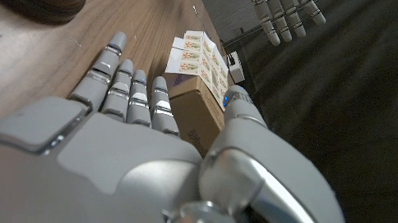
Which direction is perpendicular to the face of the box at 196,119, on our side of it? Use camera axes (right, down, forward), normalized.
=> [-0.06, 0.59, -0.81]
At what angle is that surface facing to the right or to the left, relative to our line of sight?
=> Left by 5°.
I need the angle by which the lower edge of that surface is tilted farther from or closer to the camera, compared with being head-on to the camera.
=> Farther by 38°.
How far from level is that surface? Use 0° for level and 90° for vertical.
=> 86°.
